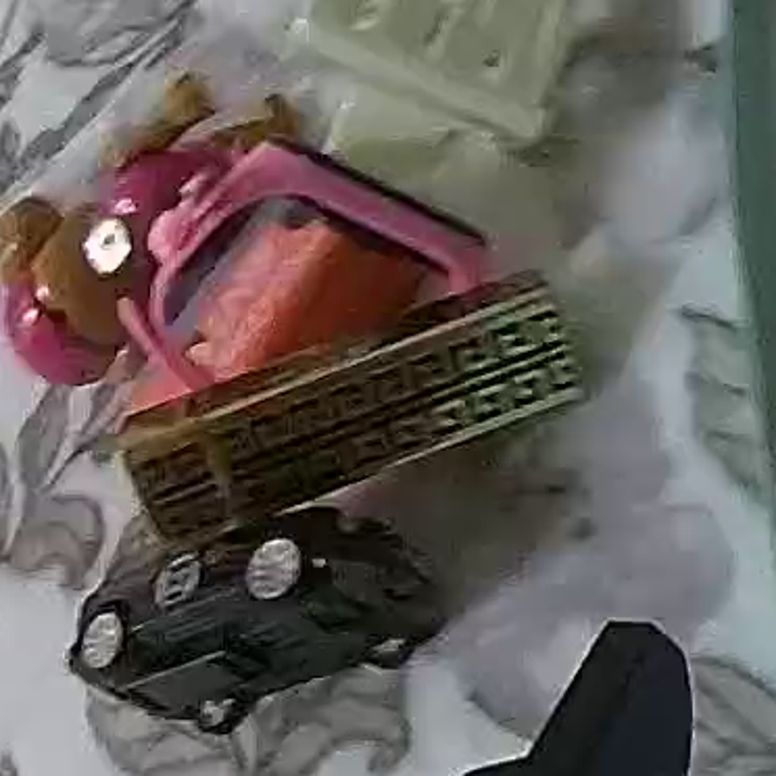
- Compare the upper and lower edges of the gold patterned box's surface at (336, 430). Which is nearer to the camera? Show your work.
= Normal (right, down, forward): x=0.15, y=0.30, z=-0.94
Result: Upper.
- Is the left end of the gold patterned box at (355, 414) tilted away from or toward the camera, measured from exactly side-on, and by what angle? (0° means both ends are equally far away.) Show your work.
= Ends: left (137, 500); right (577, 331)
Axis, right to left (right, down, forward): x=-0.94, y=0.34, z=-0.03
Result: 0°.
